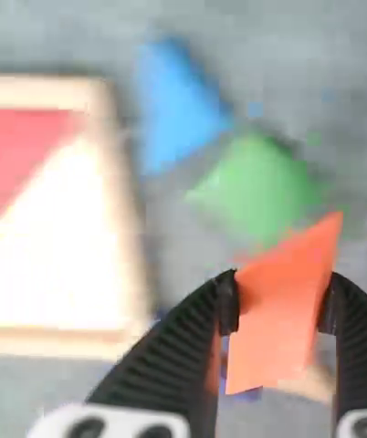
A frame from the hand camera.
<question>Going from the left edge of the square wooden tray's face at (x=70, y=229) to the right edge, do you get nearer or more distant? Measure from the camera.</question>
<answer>Nearer.</answer>
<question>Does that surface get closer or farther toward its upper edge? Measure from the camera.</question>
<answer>Closer.</answer>
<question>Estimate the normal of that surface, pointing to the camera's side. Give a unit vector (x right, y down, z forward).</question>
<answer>x=-0.29, y=0.46, z=-0.84</answer>
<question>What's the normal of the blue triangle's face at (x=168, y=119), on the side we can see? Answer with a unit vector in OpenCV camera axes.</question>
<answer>x=-0.43, y=0.37, z=-0.82</answer>
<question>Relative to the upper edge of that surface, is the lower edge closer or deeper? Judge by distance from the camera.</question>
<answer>Deeper.</answer>
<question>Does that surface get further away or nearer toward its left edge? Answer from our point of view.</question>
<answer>Further away.</answer>
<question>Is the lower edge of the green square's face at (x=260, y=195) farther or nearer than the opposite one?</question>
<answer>Farther.</answer>
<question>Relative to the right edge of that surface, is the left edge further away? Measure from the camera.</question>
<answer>Yep.</answer>
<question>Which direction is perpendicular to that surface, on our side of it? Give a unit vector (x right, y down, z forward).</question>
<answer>x=-0.40, y=0.44, z=-0.80</answer>
